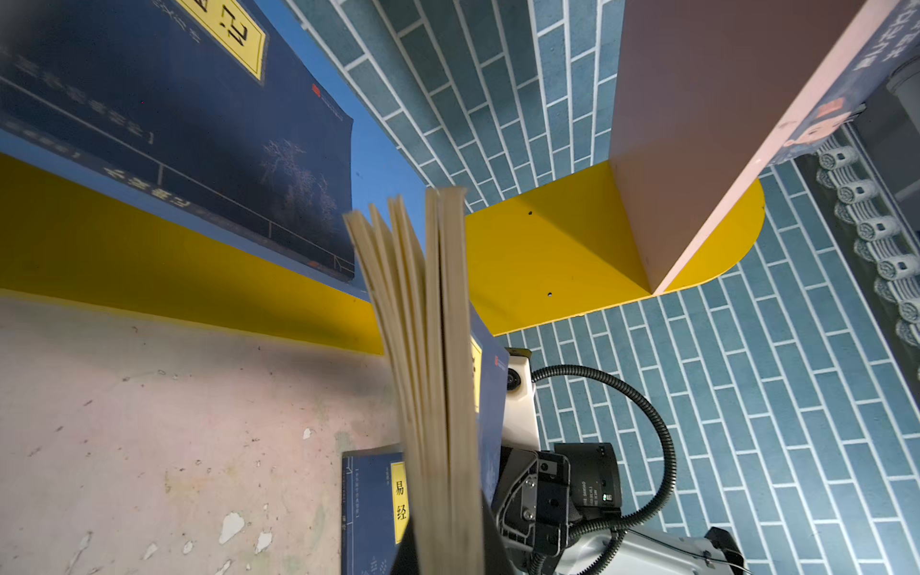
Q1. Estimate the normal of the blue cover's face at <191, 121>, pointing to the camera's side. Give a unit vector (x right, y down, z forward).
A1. [0.93, -0.20, -0.32]

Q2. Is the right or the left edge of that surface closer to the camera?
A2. the left edge

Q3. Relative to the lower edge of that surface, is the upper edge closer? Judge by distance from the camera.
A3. no

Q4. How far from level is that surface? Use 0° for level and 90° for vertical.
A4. 4°

